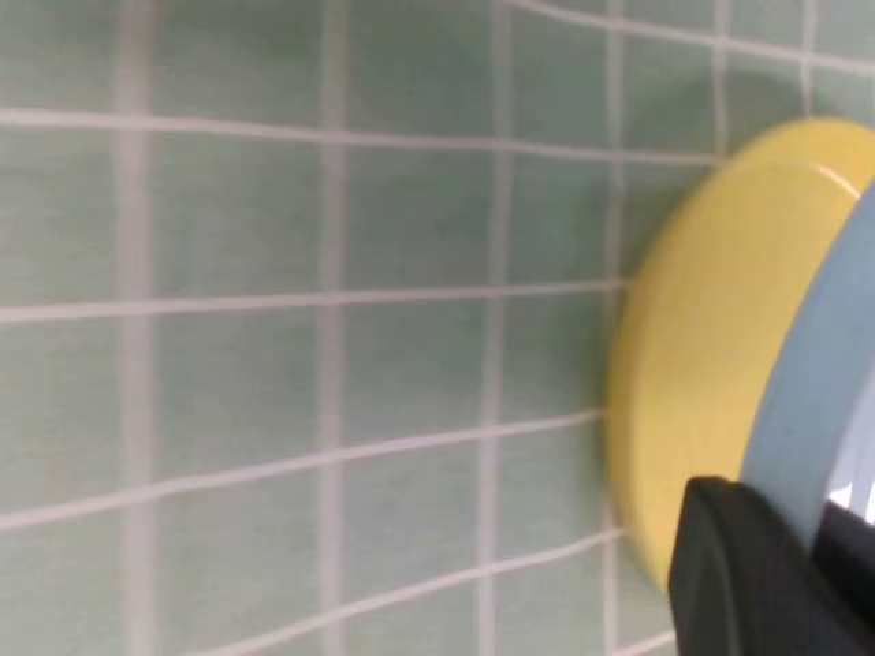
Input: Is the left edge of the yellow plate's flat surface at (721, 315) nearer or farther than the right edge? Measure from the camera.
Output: Nearer
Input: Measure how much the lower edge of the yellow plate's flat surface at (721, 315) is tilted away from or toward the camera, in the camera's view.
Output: Away by 2°
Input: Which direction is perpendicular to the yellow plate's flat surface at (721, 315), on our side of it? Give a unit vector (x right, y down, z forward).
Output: x=0.47, y=0.04, z=-0.88
